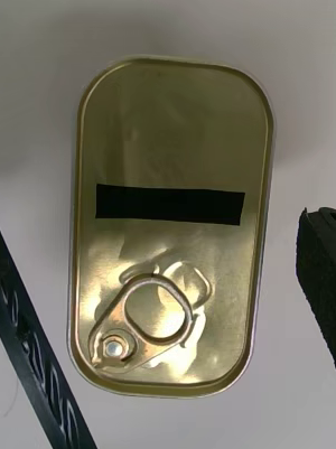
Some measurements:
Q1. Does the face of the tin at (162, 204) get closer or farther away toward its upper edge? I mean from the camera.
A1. Closer

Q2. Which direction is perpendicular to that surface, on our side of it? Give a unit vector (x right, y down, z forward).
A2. (-0.01, 0.23, -0.97)

